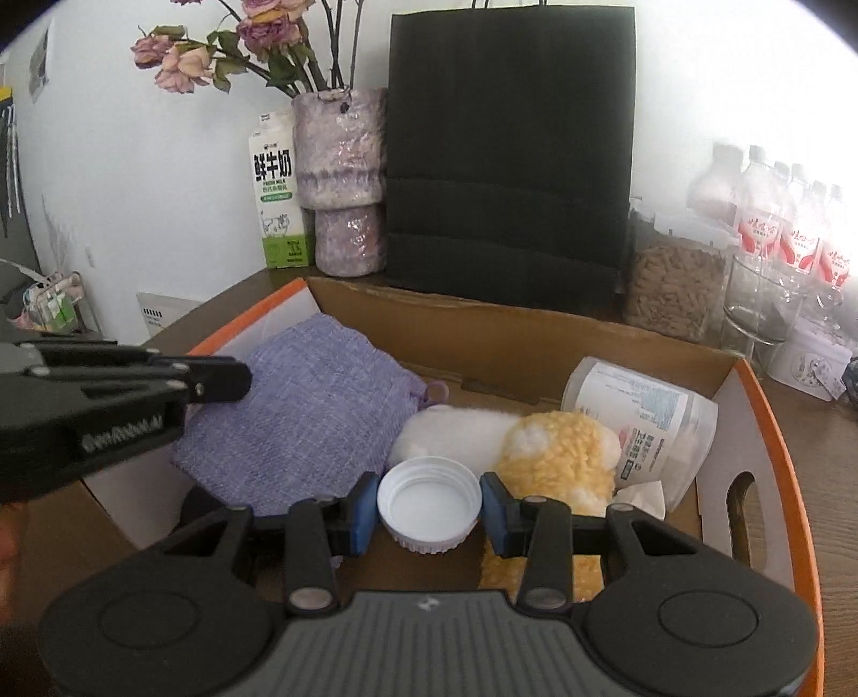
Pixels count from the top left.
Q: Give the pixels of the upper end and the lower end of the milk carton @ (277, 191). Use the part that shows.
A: (266, 112) and (291, 270)
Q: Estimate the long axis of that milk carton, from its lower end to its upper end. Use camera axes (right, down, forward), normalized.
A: x=-0.06, y=-0.87, z=-0.49
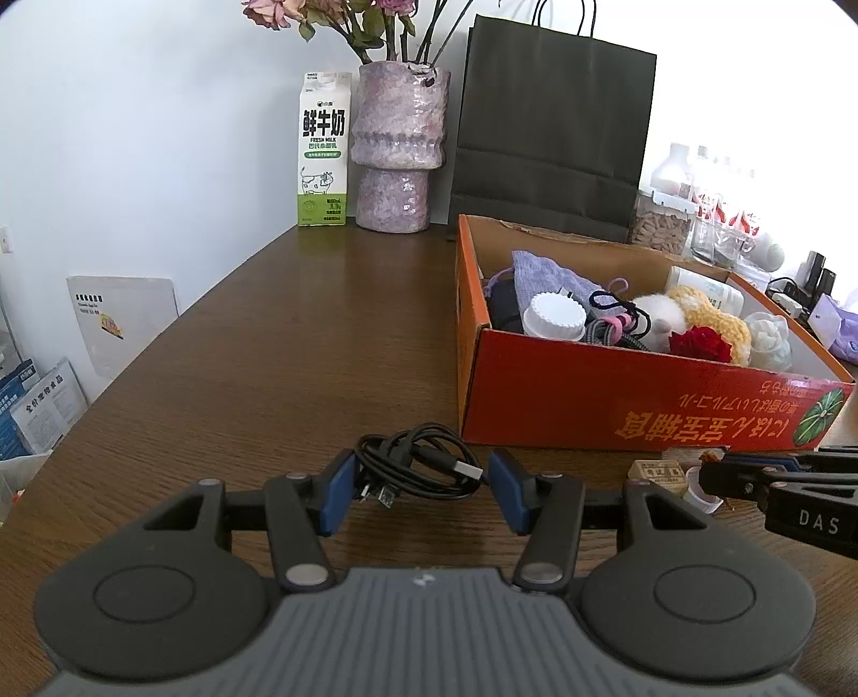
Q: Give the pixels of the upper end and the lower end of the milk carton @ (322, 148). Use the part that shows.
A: (325, 71) and (322, 226)
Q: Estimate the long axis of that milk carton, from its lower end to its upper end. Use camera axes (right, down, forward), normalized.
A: x=0.07, y=-0.86, z=-0.50
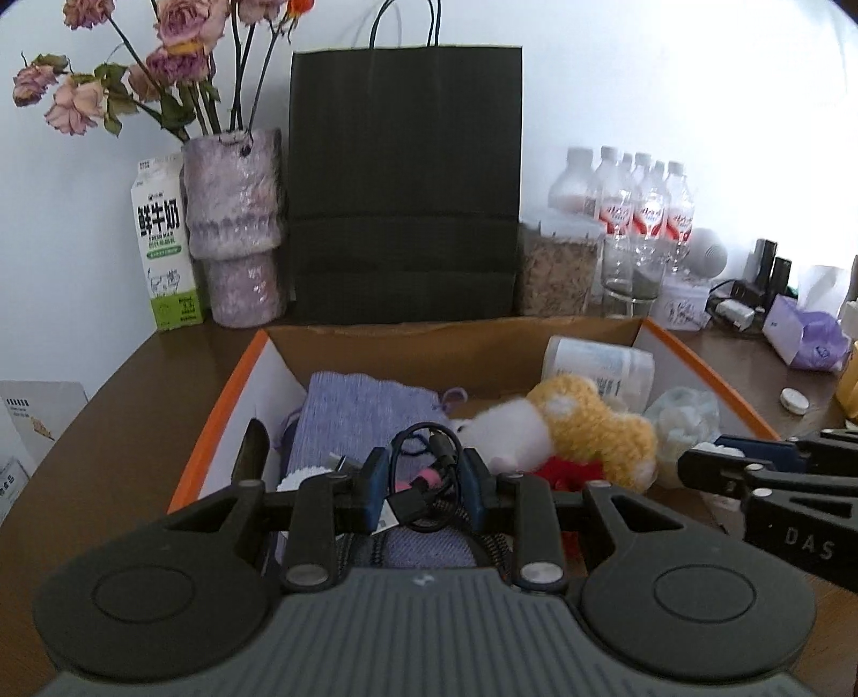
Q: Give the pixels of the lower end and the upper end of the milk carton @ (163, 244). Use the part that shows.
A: (183, 328) and (150, 159)
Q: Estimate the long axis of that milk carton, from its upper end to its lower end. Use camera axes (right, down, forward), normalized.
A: x=0.03, y=0.89, z=0.46
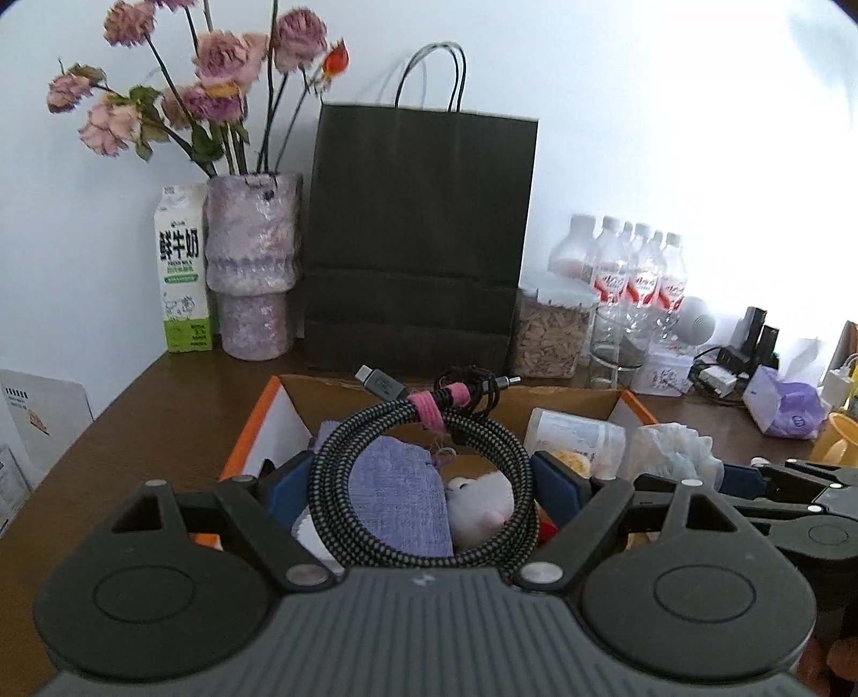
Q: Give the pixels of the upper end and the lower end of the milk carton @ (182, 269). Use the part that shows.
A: (178, 185) and (192, 352)
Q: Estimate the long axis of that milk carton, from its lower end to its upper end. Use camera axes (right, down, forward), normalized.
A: x=0.06, y=-0.92, z=-0.38
